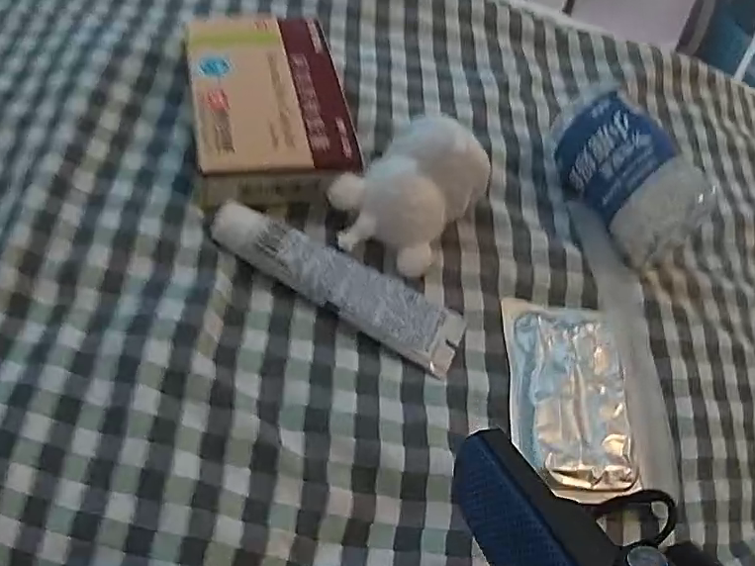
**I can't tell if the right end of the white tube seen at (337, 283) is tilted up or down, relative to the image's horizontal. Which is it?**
Down

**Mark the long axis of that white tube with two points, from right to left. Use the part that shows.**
(458, 355) and (214, 212)

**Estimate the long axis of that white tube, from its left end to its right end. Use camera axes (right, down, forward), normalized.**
x=0.87, y=0.50, z=0.03

